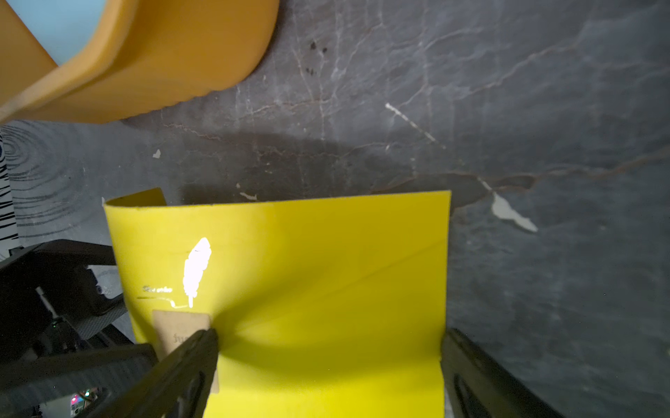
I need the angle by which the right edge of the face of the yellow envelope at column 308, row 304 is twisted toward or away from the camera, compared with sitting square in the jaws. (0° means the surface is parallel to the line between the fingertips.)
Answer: Toward by 2°
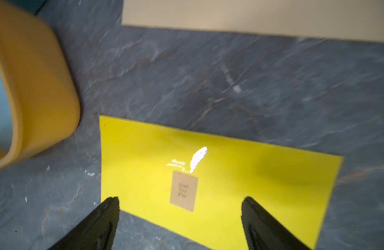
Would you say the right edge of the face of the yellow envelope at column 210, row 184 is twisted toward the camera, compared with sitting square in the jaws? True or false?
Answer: True
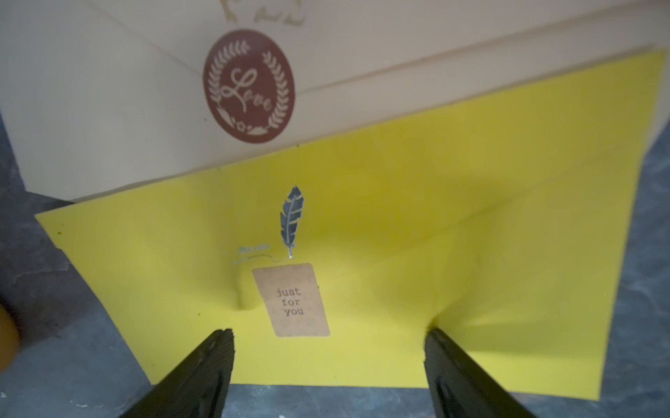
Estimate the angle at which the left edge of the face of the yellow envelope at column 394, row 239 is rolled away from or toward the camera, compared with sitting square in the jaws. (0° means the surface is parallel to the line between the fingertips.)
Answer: Away by 10°
